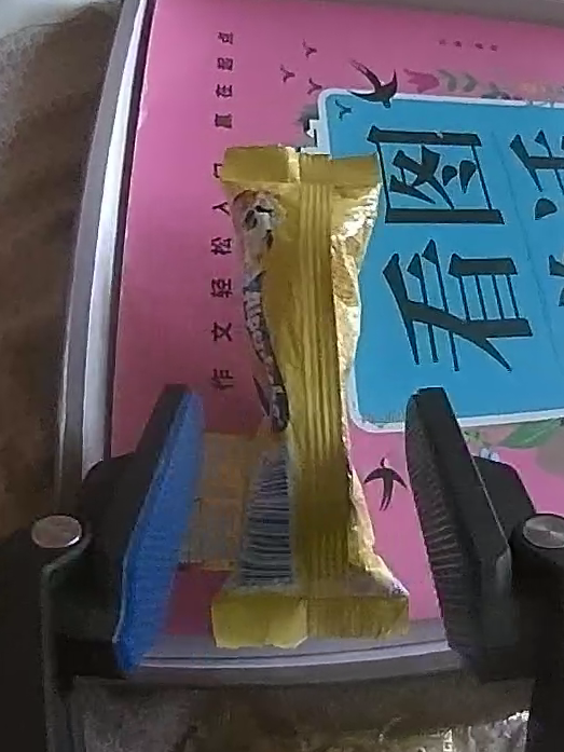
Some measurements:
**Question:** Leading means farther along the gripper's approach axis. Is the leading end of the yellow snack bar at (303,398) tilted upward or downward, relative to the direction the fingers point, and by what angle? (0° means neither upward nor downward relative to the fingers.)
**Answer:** 54° upward.

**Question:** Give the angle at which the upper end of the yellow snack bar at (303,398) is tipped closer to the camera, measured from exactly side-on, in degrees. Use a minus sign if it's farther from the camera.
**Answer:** -7

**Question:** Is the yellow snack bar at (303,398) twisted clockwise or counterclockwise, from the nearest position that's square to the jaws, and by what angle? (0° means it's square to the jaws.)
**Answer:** 1° counterclockwise.

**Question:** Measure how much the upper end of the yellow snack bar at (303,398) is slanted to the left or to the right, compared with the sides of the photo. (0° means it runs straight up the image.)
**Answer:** 1° to the left.

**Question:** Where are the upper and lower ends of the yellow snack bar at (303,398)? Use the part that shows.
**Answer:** (301,146) and (306,647)

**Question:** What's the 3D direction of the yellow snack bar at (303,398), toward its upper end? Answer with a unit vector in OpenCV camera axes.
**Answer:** (0.00, -0.99, 0.15)

